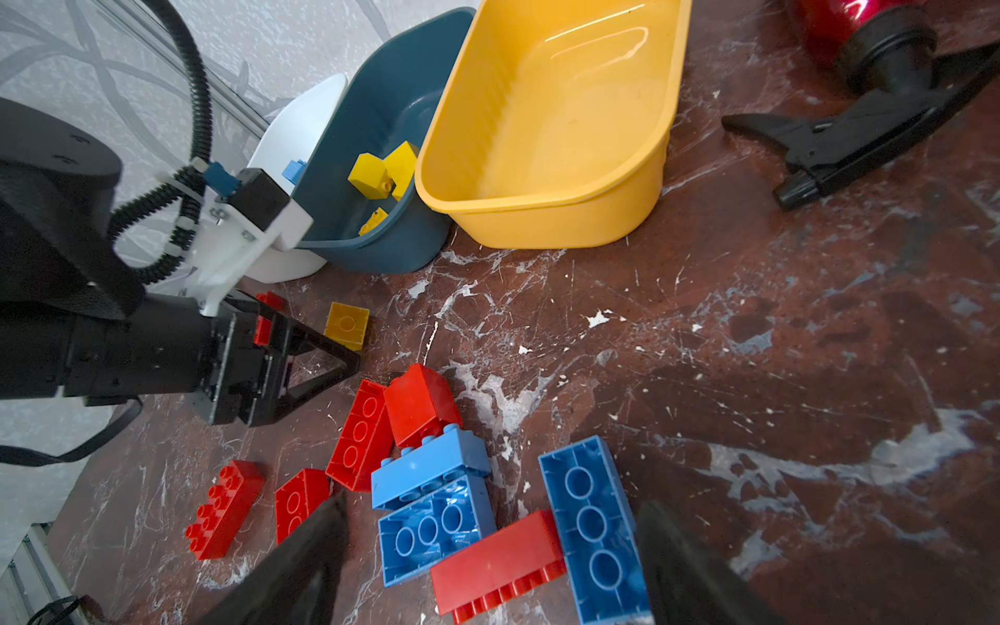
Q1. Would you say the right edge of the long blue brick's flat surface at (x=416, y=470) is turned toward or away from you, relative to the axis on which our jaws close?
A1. Toward.

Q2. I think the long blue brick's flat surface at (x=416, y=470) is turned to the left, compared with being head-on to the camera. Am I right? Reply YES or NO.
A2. YES

